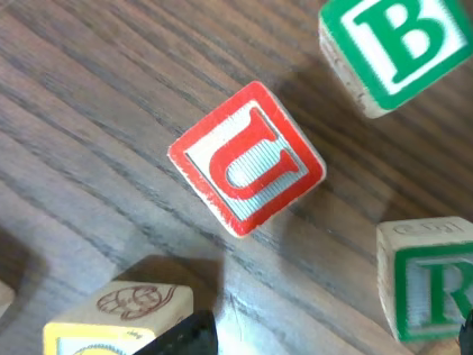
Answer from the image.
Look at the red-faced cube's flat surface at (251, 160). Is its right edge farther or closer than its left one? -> Closer
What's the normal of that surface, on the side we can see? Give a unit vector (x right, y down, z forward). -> (-0.22, 0.09, -0.97)
